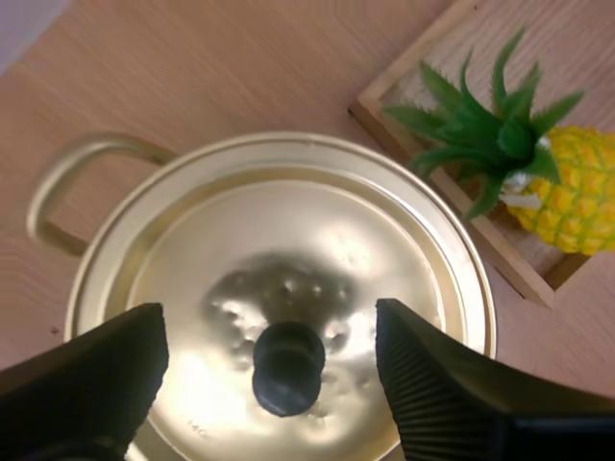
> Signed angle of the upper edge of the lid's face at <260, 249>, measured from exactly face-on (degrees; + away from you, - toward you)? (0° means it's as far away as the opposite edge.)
-8
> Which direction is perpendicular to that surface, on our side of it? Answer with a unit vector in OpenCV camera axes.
[0.04, 0.08, -1.00]
